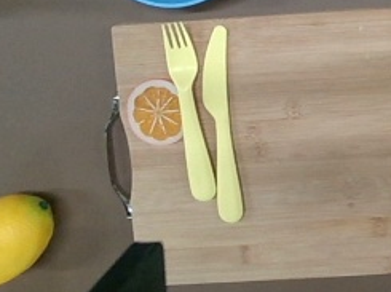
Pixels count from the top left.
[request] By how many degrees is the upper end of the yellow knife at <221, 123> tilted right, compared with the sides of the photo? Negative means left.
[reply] -8
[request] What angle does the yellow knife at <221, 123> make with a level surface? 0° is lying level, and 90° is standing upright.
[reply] 1 deg
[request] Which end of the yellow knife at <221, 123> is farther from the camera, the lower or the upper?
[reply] The lower end
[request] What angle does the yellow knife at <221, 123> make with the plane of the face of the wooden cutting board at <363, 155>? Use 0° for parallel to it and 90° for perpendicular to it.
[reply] 0 deg
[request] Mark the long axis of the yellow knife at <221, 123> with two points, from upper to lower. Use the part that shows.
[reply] <208, 27> and <234, 222>
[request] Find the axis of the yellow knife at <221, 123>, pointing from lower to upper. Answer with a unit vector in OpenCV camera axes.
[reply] x=-0.15, y=-0.96, z=-0.24
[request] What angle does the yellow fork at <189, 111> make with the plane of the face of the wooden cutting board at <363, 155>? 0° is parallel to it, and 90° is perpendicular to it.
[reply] 0 deg
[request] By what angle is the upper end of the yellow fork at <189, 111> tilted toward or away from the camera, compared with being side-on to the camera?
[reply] 11 deg toward the camera
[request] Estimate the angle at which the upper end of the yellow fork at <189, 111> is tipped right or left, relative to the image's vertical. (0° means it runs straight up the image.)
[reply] 9 deg left
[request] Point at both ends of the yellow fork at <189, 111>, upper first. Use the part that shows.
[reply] <175, 22> and <204, 201>
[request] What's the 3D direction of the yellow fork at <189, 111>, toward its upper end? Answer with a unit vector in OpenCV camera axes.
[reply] x=-0.18, y=-0.95, z=-0.24
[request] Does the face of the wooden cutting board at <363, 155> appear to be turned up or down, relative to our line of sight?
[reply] Down
